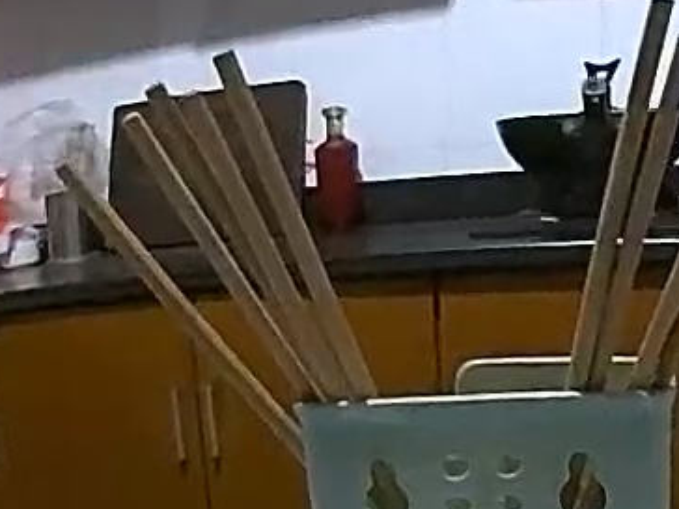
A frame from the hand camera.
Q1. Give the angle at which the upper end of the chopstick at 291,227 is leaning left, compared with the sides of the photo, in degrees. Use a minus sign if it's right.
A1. 24

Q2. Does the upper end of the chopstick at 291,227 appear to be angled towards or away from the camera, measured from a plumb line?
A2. towards

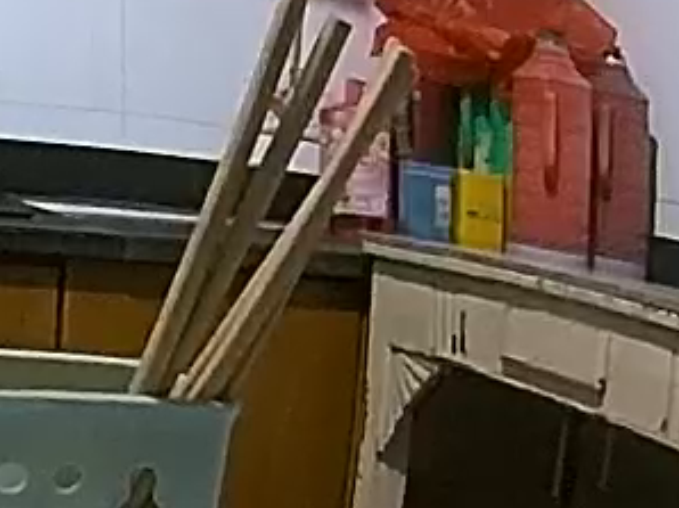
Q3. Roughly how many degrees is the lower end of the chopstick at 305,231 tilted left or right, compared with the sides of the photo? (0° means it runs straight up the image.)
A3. left by 31 degrees

